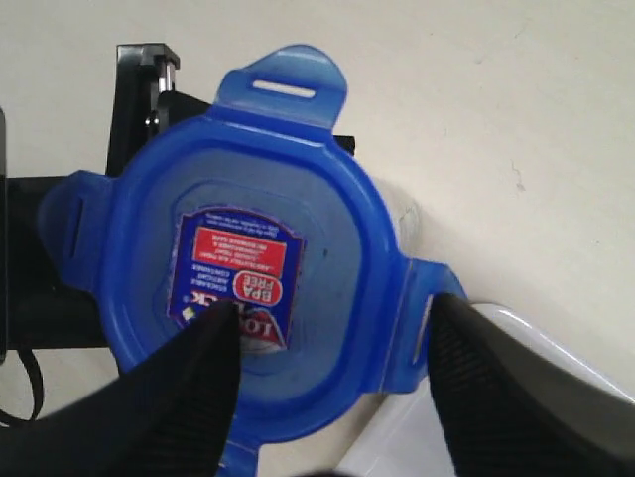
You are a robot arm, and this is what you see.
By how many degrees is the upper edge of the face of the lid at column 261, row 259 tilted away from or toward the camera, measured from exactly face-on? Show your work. Normal (right, down, forward): [-0.25, 0.08, -0.97]
Result: Toward the camera by 8°
